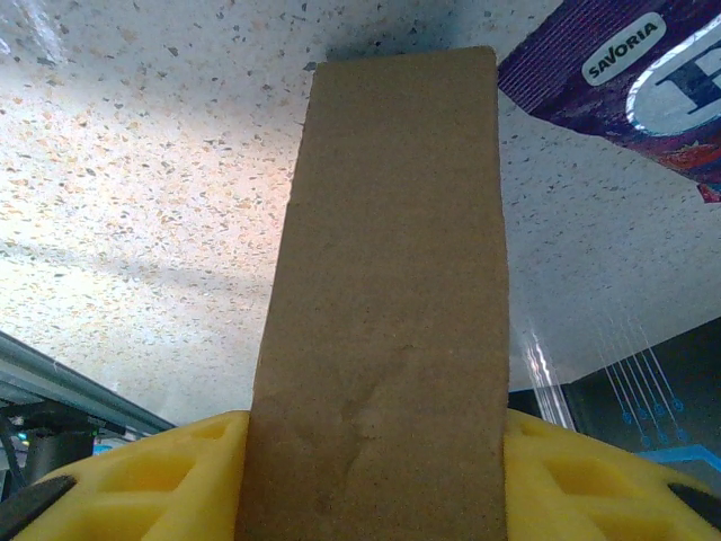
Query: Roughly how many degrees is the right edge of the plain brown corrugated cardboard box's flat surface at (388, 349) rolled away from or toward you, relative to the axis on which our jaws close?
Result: 10 degrees toward
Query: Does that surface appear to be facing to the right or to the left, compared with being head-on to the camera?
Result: Left
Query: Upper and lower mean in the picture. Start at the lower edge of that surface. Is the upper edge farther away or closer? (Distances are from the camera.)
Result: Farther away
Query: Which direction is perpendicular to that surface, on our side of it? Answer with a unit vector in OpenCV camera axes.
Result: [-0.20, -0.37, -0.91]
